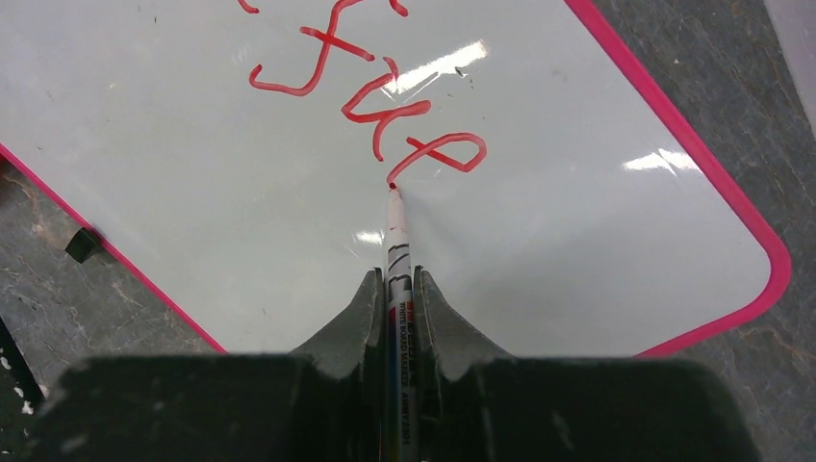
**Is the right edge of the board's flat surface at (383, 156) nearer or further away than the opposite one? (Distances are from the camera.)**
Nearer

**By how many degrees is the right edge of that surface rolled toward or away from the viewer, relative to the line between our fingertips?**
Toward by 17°

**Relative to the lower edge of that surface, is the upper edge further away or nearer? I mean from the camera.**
Nearer

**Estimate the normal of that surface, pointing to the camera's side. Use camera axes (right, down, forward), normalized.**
x=-0.29, y=0.43, z=-0.85

